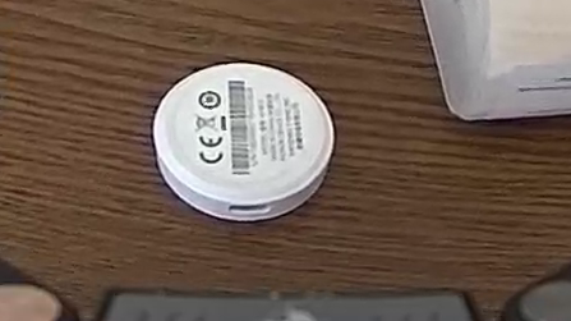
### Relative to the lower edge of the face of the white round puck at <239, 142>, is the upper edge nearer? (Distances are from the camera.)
no

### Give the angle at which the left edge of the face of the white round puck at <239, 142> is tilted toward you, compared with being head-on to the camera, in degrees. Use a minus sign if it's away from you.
3

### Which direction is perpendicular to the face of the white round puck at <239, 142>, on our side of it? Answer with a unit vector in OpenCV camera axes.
(0.08, -0.53, -0.85)

